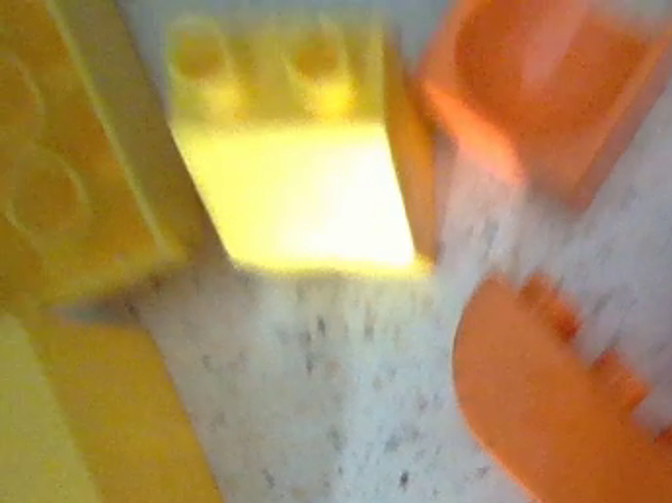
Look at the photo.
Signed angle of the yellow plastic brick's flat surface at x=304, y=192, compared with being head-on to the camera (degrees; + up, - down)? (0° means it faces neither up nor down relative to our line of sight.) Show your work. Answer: Normal (right, down, forward): [-0.25, 0.60, -0.76]
Result: -35
